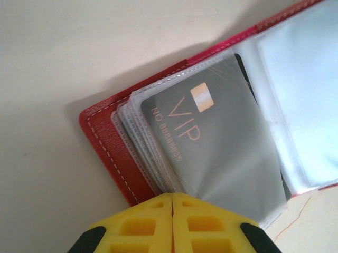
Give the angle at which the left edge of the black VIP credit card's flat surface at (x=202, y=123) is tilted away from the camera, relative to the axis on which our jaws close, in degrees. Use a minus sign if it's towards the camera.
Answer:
-22
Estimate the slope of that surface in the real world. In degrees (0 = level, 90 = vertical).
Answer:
2°
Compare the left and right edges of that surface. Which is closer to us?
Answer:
Left
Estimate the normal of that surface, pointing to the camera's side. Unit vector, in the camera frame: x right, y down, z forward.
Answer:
[0.36, 0.01, -0.93]
